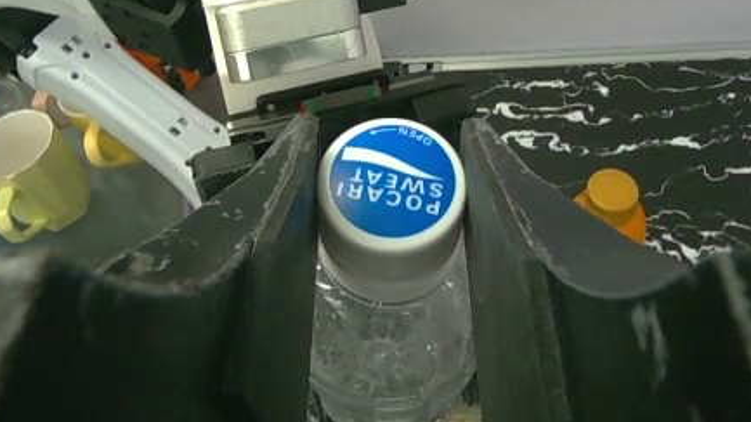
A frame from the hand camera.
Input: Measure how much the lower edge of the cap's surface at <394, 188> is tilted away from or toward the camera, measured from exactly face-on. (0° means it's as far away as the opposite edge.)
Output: toward by 24 degrees
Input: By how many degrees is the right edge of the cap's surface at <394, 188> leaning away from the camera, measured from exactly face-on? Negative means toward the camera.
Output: 2
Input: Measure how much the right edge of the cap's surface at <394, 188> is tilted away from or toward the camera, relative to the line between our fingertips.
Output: away by 3 degrees
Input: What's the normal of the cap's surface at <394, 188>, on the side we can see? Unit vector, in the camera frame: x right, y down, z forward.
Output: [0.01, -0.38, -0.93]
